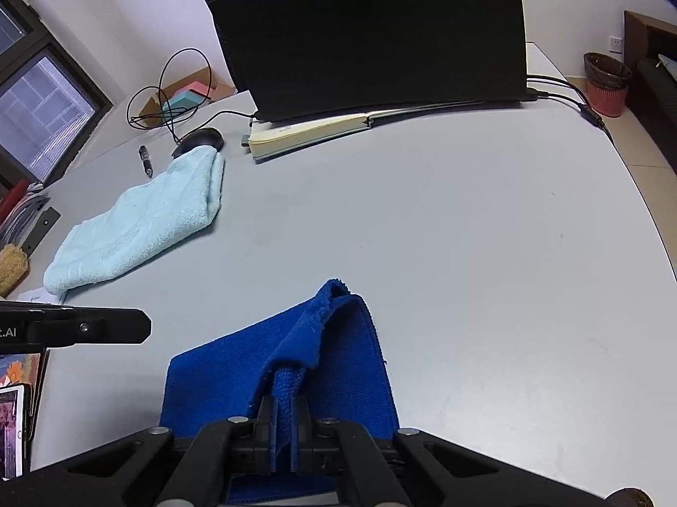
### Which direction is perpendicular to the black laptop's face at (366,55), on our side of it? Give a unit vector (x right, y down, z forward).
(-0.09, 0.78, -0.62)

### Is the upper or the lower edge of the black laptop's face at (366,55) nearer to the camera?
The upper edge.

